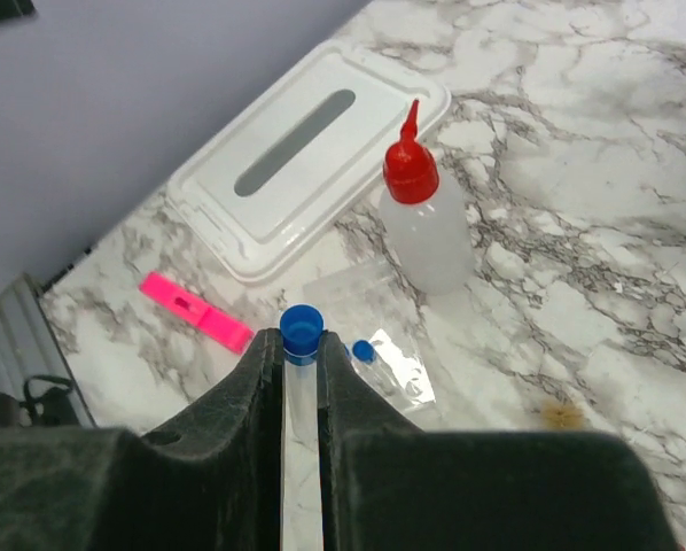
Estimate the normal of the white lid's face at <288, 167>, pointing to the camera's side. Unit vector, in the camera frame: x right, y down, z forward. (-0.32, -0.48, -0.82)
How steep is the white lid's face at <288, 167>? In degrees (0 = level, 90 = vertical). 0°.
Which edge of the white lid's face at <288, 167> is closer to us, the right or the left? Right.
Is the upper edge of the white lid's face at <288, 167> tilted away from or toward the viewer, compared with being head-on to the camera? Away.
